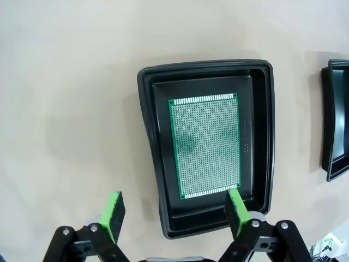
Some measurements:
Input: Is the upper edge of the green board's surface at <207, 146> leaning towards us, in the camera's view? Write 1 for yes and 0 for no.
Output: 1
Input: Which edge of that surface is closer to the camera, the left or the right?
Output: Left.
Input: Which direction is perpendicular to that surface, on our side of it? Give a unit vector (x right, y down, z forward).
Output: [0.14, 0.19, -0.97]
